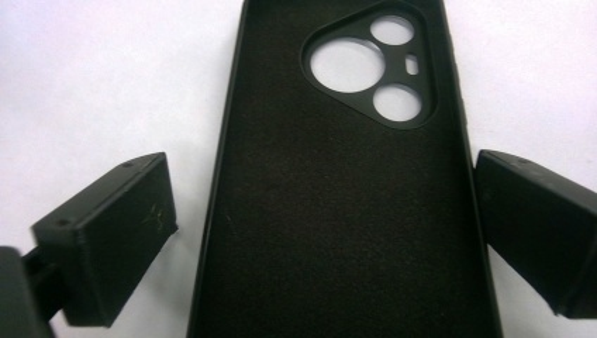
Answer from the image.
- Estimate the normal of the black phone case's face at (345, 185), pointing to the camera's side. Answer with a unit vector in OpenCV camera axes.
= x=-0.03, y=-0.40, z=-0.92
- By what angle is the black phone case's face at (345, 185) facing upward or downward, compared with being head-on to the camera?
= 21° upward
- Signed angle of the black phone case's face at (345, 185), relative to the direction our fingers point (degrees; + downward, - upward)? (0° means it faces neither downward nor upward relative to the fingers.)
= -42
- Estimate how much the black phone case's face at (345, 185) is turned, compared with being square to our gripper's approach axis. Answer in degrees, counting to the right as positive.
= -3
